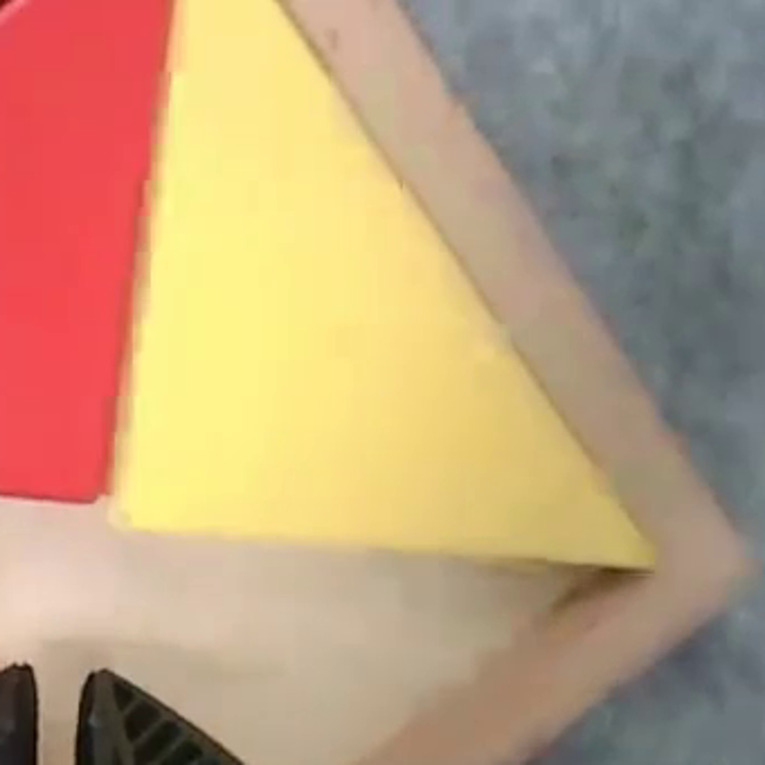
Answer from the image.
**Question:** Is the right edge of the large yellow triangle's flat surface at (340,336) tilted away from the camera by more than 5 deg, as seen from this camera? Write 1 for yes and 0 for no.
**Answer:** 1

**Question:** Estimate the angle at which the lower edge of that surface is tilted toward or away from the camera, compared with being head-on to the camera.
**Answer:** away by 1 deg

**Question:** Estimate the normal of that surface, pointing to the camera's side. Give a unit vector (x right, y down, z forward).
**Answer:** [0.35, 0.06, -0.94]

